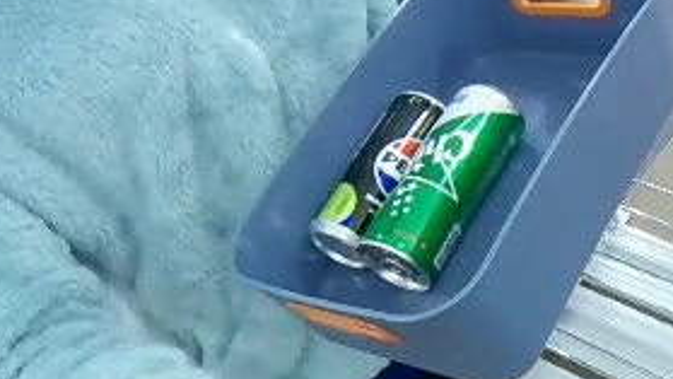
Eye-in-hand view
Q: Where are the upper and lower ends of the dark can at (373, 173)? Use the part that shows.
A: (426, 94) and (322, 253)
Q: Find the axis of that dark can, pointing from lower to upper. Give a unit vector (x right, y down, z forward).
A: [0.51, -0.80, 0.31]
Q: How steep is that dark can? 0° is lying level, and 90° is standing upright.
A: 2 degrees
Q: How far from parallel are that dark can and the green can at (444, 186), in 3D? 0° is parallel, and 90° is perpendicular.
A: 2 degrees
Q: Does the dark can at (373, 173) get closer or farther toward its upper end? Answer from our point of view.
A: Farther
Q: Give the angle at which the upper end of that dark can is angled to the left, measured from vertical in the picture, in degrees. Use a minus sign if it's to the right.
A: -33
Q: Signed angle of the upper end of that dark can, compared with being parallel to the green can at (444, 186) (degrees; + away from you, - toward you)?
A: -1
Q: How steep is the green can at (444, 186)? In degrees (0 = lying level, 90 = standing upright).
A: 3 degrees
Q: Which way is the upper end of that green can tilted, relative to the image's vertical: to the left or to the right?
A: Right
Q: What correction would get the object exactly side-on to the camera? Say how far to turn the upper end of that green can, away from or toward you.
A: Turn it 23 degrees toward me
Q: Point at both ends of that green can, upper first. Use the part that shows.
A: (501, 92) and (390, 282)
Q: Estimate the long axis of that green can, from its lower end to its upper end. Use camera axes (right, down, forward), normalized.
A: [0.48, -0.82, 0.32]
